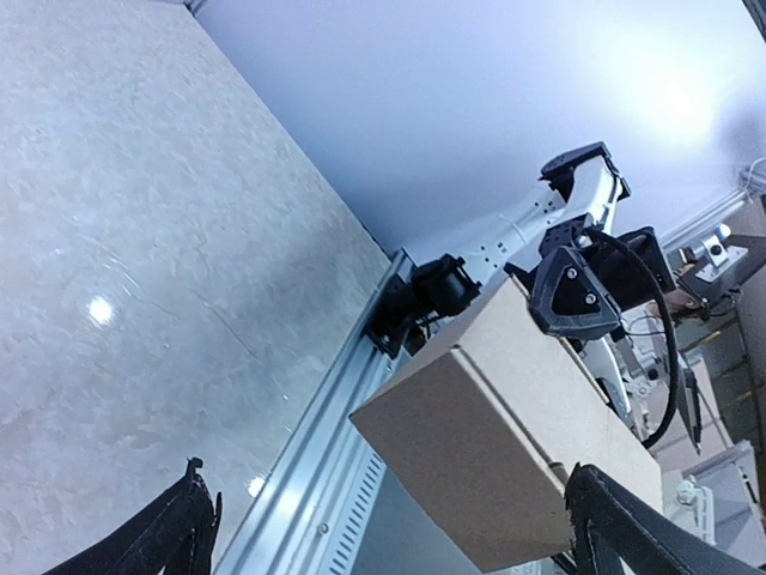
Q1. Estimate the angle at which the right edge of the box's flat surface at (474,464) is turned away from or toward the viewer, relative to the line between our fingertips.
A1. Toward by 28°

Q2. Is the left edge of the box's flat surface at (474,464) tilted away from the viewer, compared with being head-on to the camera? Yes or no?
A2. Yes

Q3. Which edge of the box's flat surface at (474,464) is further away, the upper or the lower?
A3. Lower

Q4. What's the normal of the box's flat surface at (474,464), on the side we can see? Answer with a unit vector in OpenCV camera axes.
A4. [-0.48, 0.22, -0.85]

